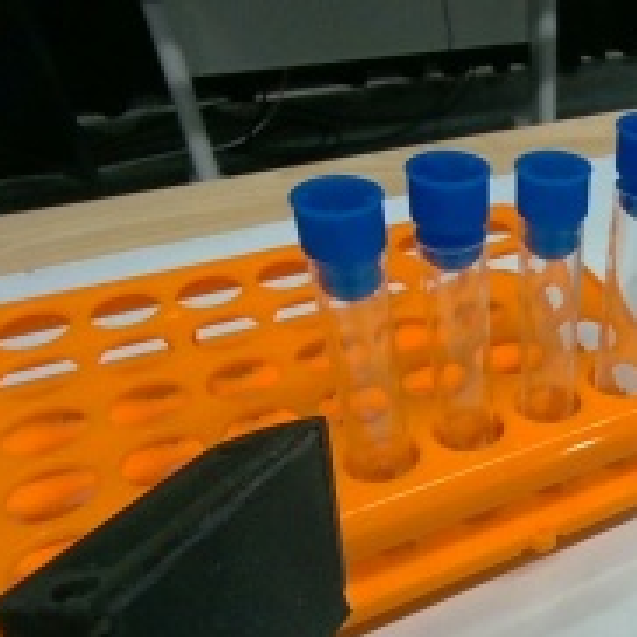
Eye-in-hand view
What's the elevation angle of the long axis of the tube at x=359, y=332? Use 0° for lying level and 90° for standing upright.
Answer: 86°
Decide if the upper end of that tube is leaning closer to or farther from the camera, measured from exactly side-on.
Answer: closer
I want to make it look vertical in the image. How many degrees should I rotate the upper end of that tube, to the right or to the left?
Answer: turn it right by 9°
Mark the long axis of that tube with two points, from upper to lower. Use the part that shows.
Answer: x=335, y=176 and x=382, y=480
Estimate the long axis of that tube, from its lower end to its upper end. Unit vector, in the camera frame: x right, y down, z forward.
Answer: [-0.13, -0.78, -0.61]
